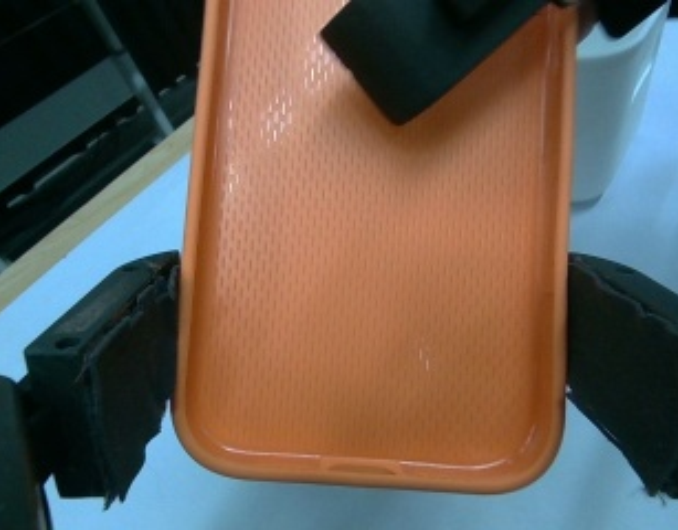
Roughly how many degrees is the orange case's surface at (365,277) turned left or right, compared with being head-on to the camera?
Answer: Right by 4 degrees.
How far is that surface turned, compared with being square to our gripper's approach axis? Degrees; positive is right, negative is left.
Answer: -1
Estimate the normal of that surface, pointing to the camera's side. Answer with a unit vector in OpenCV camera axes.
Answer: x=0.02, y=-0.09, z=-1.00
